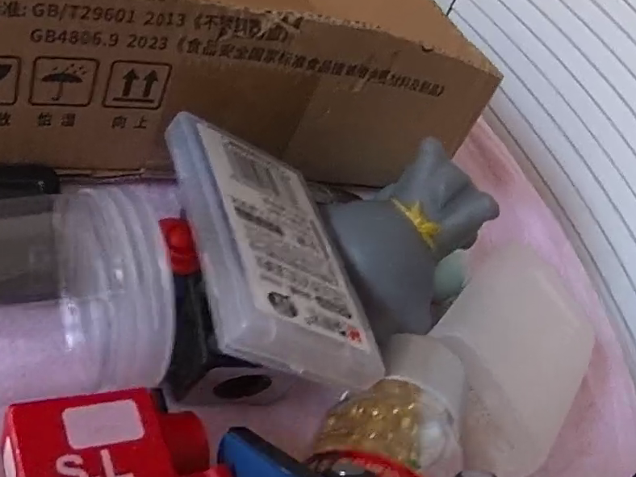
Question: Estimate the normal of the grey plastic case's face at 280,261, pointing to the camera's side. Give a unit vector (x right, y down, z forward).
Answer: x=0.66, y=-0.66, z=-0.37

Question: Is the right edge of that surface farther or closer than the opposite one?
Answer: Farther.

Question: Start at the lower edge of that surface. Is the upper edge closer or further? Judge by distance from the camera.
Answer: Further.

